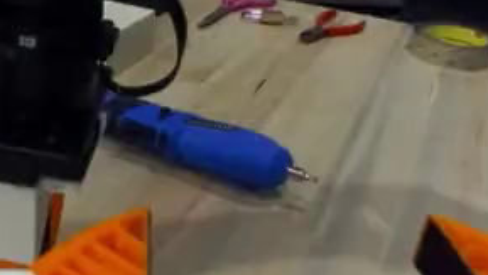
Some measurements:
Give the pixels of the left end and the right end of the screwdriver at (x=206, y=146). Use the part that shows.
(x=101, y=114) and (x=314, y=180)
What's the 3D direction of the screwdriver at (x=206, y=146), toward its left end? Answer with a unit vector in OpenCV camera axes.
x=-0.91, y=-0.28, z=0.30
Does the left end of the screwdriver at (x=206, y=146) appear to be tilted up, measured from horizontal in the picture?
Yes.
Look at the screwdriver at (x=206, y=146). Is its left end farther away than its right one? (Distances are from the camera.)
Yes.
